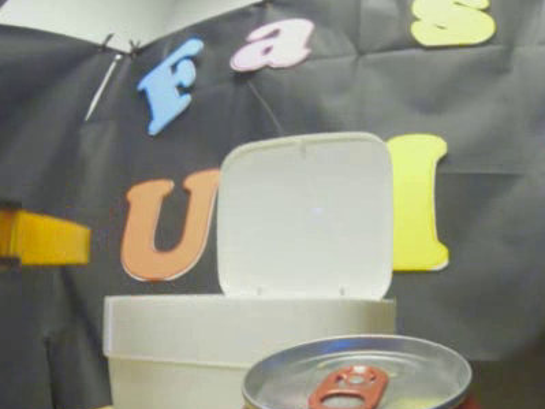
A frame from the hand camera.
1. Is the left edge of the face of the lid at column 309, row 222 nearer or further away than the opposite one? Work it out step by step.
Normal (right, down, forward): (-0.41, -0.19, -0.89)
Result: Further away.
